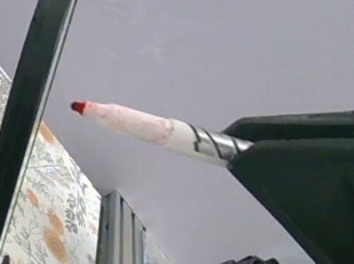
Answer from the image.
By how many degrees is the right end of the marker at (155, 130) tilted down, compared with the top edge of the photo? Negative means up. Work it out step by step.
Ends: right (244, 158); left (71, 104)
Result: 18

